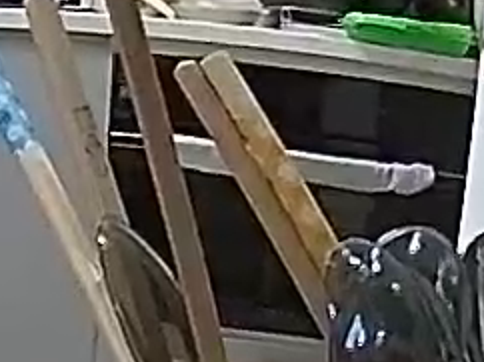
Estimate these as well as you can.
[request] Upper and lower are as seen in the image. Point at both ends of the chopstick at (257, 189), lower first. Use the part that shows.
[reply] (326, 319) and (183, 62)
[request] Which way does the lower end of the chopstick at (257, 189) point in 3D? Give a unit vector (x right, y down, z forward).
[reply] (0.46, 0.86, -0.22)
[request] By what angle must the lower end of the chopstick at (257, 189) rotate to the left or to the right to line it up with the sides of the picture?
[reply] turn it 29° left
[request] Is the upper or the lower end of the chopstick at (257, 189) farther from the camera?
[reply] upper
